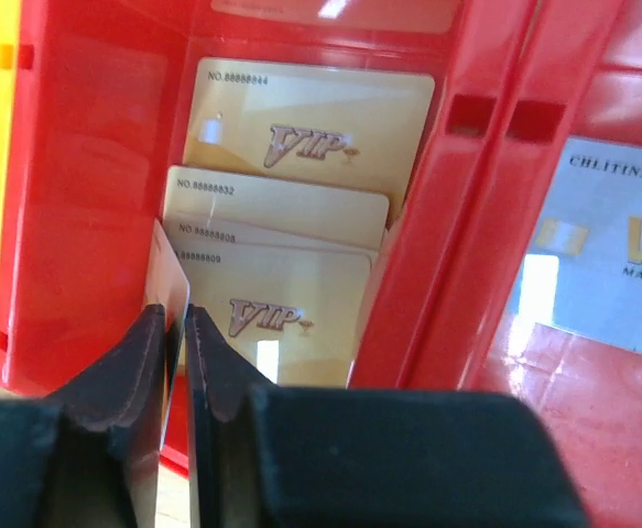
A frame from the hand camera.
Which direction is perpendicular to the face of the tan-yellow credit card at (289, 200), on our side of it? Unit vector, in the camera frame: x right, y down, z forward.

[-0.18, 0.10, -0.98]

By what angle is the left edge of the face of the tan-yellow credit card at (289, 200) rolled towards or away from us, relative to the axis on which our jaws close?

away from us by 27 degrees

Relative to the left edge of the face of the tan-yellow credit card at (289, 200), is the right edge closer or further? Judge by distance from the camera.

closer

